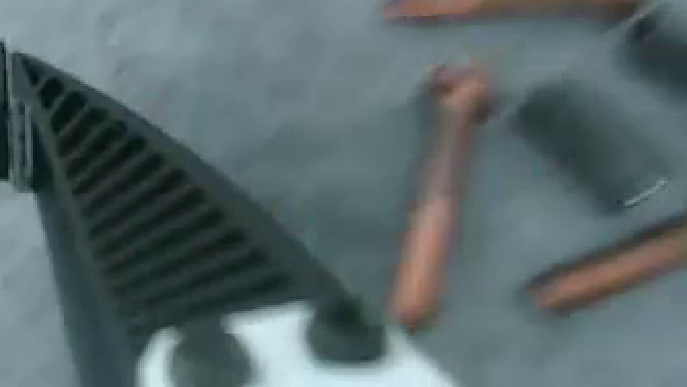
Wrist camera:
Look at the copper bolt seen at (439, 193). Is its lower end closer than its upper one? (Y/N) Y
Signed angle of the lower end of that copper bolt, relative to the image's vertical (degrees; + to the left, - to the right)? 14
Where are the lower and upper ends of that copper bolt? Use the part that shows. (406, 327) and (471, 65)
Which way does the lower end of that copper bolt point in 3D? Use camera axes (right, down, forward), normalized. (-0.30, 0.87, -0.38)
